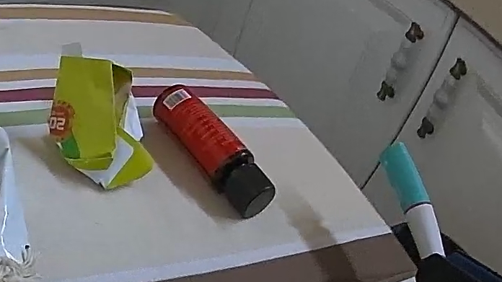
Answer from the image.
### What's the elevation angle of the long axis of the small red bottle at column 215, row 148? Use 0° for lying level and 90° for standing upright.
5 degrees

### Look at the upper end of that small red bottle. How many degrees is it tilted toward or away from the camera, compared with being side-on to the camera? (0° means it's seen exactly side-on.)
25 degrees away

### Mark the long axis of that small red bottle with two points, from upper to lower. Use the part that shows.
column 164, row 90 and column 263, row 209

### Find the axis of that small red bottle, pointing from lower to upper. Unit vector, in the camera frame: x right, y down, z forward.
x=-0.63, y=-0.68, z=0.38

